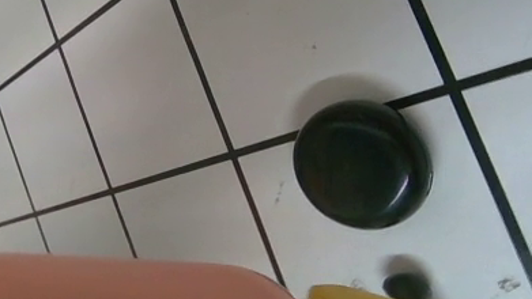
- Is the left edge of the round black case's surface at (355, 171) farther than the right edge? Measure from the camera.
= Yes
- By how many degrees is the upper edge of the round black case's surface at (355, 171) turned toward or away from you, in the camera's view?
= Toward me by 16°
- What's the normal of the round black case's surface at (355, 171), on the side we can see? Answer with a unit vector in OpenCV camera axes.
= (-0.50, 0.22, -0.84)
